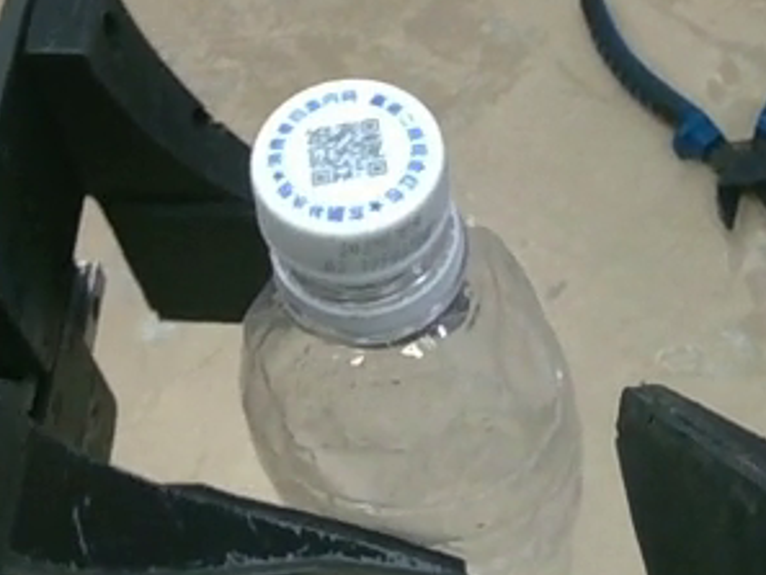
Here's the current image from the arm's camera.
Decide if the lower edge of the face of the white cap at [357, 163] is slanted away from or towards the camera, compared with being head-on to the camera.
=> Towards
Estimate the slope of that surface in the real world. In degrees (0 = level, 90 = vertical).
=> 6 deg
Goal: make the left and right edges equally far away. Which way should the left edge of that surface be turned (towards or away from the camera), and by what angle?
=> Turn it 12 deg towards the camera
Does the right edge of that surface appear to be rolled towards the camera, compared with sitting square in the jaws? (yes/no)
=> Yes
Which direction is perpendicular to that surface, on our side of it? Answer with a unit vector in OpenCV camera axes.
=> x=-0.16, y=-0.45, z=-0.88
